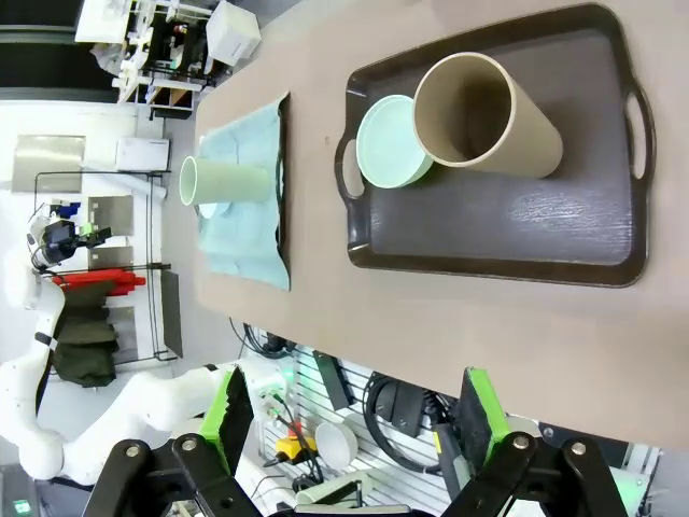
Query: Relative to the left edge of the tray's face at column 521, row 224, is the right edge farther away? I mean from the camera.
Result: no
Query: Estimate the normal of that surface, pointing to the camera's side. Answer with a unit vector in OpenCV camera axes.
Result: x=-0.73, y=0.05, z=-0.68
